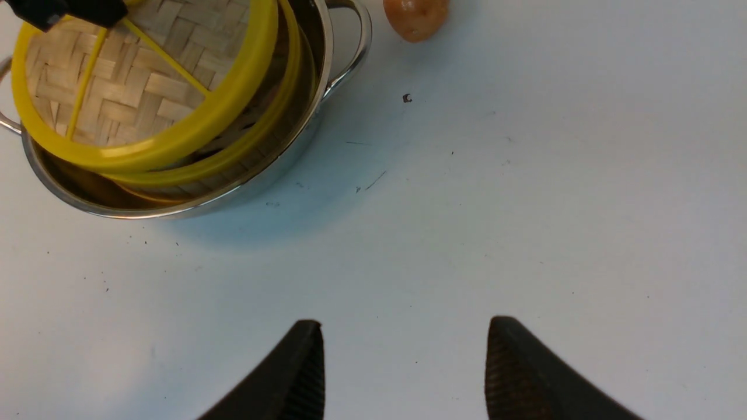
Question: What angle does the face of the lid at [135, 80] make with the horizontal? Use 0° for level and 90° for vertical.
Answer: 10°

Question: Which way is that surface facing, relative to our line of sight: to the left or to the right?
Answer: left

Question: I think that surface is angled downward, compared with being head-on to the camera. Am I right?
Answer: no

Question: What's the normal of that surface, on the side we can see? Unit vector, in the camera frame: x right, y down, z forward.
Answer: (-0.08, -0.25, -0.96)

